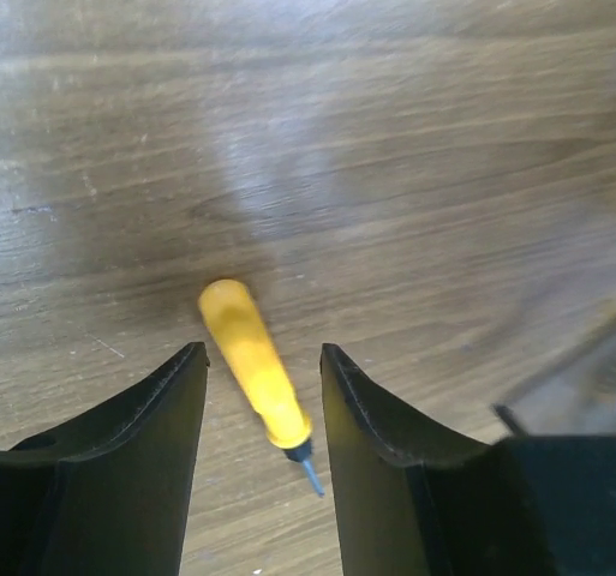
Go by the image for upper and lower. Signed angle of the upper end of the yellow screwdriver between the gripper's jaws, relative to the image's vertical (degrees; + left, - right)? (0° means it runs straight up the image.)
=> 27
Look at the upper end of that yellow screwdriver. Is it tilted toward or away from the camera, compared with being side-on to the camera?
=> toward
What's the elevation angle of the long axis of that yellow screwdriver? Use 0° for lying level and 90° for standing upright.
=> 4 degrees
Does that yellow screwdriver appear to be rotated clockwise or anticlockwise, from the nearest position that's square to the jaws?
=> anticlockwise
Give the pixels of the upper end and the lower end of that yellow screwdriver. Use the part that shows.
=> (215,281) and (322,495)
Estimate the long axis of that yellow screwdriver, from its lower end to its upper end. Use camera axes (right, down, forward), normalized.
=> x=-0.26, y=-0.75, z=-0.61
